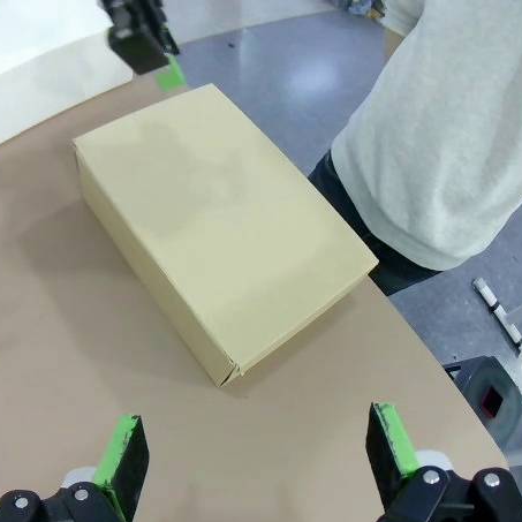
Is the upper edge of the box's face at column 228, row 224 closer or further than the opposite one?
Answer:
further
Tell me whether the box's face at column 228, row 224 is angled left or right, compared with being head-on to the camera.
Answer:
right
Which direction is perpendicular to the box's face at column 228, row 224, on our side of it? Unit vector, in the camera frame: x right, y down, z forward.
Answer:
x=0.23, y=-0.44, z=-0.87
